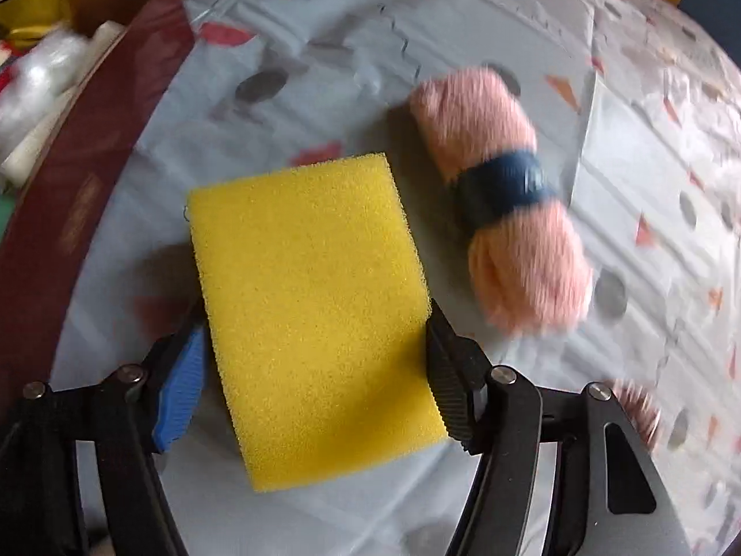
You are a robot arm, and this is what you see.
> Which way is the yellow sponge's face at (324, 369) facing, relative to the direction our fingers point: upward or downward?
Up.
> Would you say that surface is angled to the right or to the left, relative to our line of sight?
Right.
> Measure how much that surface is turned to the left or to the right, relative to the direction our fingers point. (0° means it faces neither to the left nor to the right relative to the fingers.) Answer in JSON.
{"direction": "right", "degrees": 7}
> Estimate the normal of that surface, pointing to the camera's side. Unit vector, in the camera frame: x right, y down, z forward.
[0.27, 0.01, -0.96]
